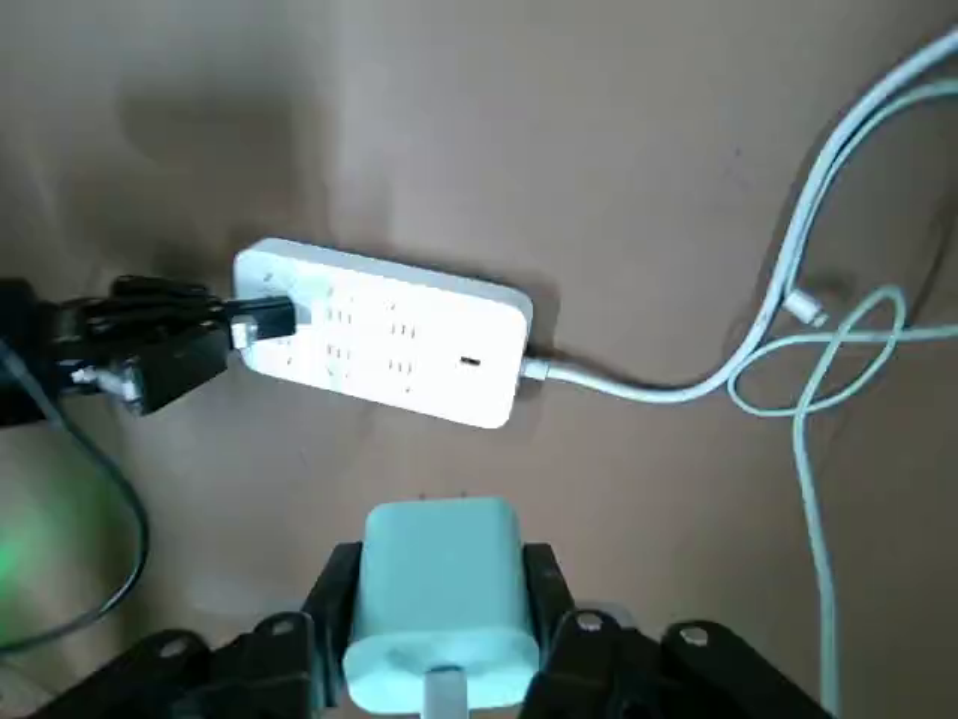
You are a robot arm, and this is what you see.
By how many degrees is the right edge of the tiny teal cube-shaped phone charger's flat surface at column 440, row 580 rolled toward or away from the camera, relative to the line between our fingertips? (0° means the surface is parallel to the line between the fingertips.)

Toward the camera by 1°

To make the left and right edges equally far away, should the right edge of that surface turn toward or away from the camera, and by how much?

Turn it away from the camera by 5°

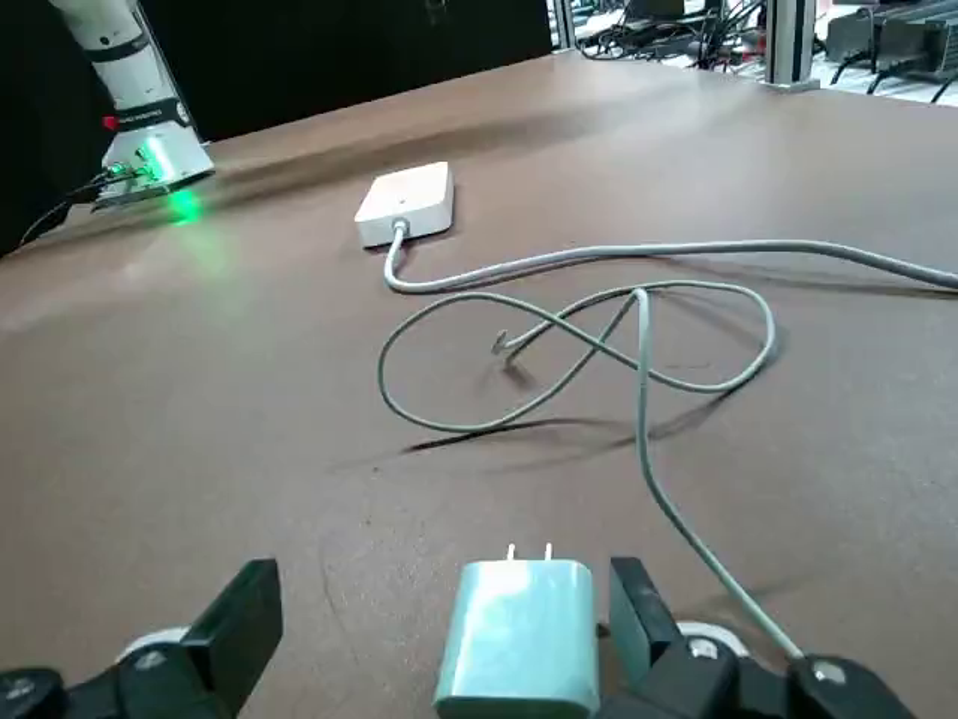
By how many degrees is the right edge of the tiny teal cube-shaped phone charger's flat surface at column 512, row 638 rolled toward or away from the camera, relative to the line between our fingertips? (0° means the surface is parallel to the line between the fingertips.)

Toward the camera by 11°

